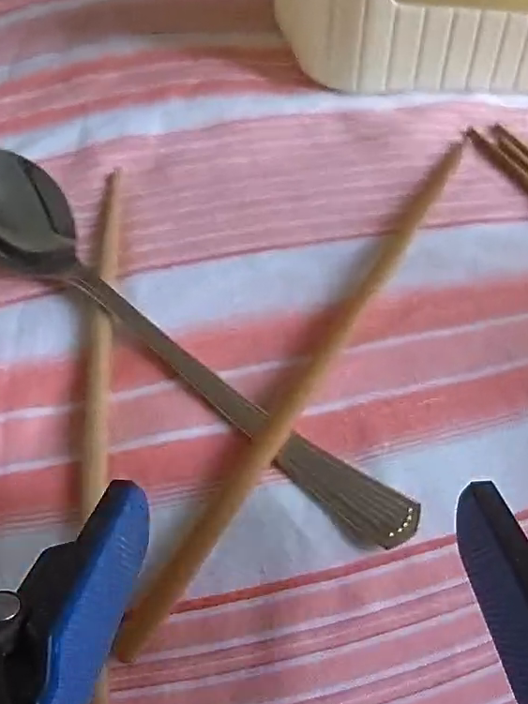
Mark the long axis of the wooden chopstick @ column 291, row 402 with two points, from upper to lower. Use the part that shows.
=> column 459, row 142 and column 120, row 658
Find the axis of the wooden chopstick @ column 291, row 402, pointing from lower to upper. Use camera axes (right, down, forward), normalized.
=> x=0.51, y=-0.70, z=0.49
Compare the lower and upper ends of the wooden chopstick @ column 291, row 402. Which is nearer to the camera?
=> the lower end
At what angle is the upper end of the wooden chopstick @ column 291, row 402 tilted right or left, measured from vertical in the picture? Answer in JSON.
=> {"direction": "right", "degrees": 33}
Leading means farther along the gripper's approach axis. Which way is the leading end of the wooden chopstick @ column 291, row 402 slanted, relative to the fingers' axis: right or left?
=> right
